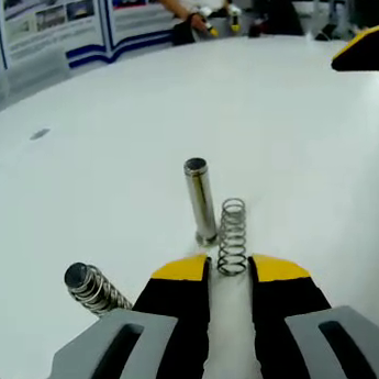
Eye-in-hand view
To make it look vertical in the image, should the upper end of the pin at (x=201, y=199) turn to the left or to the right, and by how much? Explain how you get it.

Ends: upper (x=193, y=157); lower (x=209, y=242)
Result: turn it 11° right

